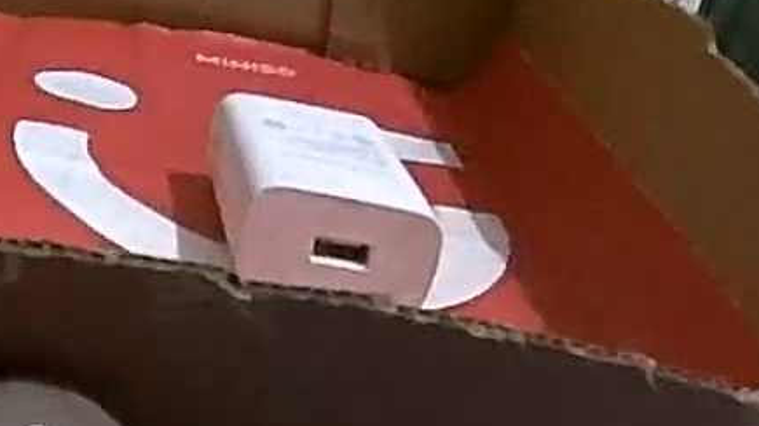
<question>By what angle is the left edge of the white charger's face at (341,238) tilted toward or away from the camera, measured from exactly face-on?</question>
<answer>Toward by 13 deg.</answer>
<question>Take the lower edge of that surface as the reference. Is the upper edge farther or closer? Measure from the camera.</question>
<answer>Closer.</answer>
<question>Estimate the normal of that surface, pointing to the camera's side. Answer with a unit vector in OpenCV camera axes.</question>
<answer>[0.25, 0.35, -0.90]</answer>
